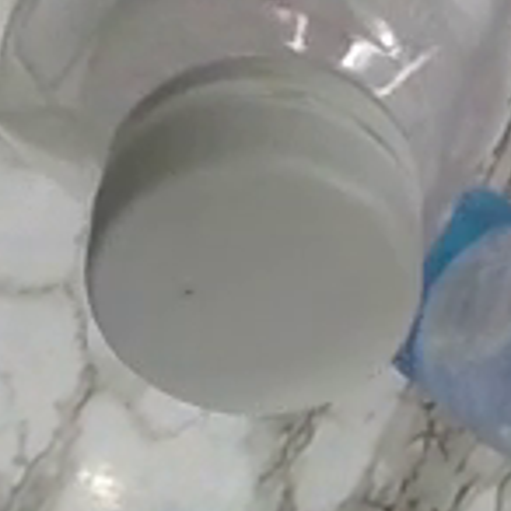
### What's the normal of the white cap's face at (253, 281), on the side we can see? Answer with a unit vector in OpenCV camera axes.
x=-0.01, y=0.59, z=-0.80

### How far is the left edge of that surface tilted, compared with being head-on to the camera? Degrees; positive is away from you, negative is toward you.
1

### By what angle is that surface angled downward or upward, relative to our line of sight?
down by 38°

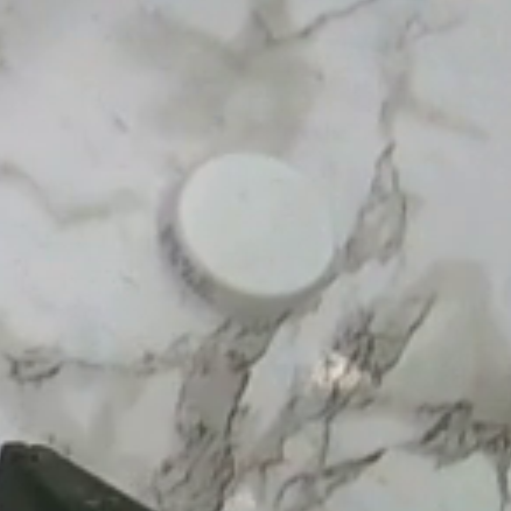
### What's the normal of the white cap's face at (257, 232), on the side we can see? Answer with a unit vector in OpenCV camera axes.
x=0.31, y=-0.42, z=-0.85

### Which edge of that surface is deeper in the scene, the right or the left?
right

